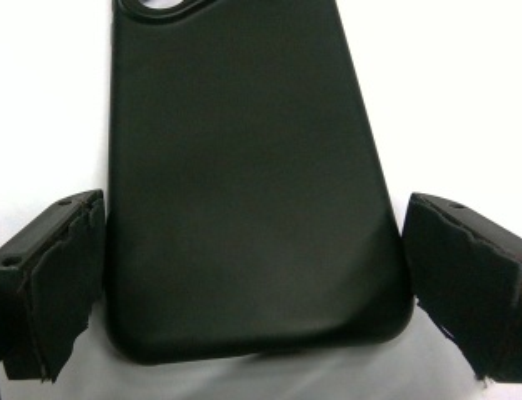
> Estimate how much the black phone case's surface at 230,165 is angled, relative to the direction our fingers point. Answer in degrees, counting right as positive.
2
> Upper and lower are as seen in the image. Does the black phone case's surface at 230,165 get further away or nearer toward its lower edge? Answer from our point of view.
nearer
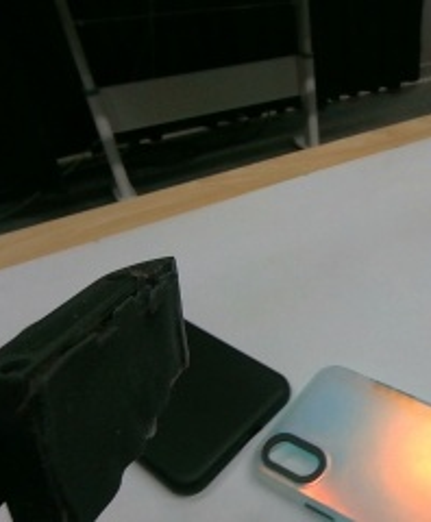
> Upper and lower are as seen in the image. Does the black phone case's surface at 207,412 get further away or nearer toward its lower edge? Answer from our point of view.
nearer
